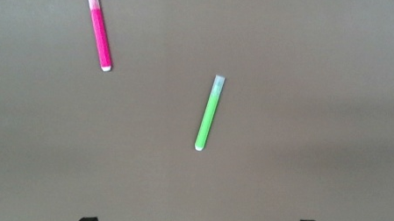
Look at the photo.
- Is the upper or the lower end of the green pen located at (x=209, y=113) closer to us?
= the upper end
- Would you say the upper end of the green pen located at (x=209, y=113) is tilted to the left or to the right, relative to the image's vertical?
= to the right
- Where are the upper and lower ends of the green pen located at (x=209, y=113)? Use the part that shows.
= (x=221, y=76) and (x=197, y=150)
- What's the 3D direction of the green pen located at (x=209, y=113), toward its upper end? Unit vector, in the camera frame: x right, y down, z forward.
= (0.28, -0.93, -0.24)
